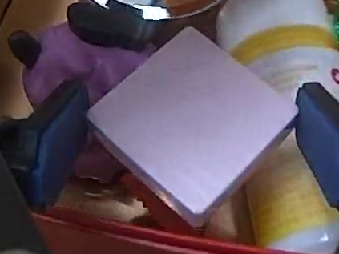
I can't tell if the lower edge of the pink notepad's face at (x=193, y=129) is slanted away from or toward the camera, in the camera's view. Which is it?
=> toward the camera
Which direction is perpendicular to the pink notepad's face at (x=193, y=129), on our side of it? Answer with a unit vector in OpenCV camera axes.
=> [-0.01, -0.42, -0.91]
